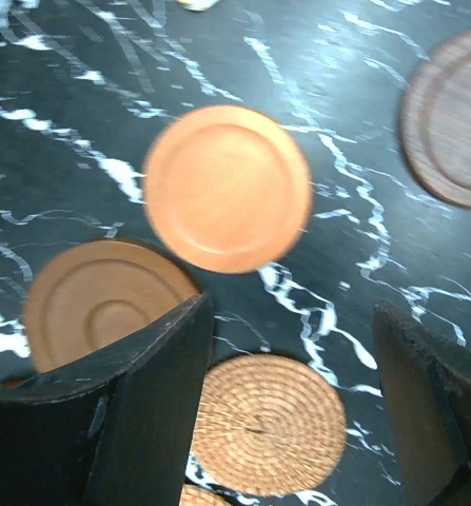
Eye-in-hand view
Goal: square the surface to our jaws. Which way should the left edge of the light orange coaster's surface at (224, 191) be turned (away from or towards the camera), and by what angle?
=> Turn it 1 degree towards the camera.
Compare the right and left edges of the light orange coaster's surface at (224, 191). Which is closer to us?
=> The right edge.
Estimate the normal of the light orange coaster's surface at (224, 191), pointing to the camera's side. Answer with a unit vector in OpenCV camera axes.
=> [-0.17, 0.20, -0.97]
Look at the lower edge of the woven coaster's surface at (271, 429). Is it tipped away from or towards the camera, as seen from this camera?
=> Away from the camera.
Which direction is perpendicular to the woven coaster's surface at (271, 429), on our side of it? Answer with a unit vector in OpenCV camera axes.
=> [-0.17, 0.20, -0.97]
